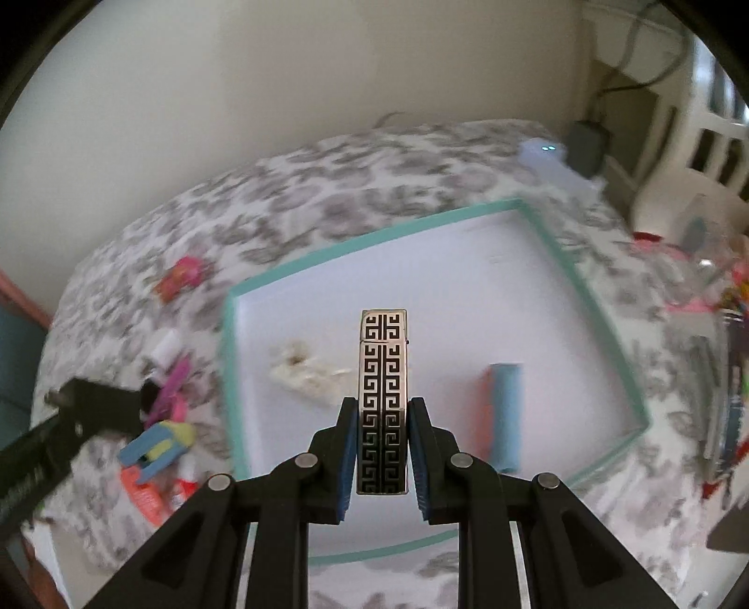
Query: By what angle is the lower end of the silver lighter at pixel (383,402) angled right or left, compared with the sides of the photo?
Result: 0°
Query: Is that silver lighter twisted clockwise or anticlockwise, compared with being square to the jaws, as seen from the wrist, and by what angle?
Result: 1° anticlockwise
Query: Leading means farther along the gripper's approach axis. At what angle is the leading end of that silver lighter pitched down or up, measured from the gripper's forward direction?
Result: 52° up
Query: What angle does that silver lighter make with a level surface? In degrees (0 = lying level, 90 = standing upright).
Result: 3°
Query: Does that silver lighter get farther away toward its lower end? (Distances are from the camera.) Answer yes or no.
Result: No
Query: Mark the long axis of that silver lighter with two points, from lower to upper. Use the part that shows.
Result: (383,495) and (382,309)
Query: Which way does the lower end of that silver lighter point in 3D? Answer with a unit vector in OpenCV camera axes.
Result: x=0.00, y=0.88, z=-0.47
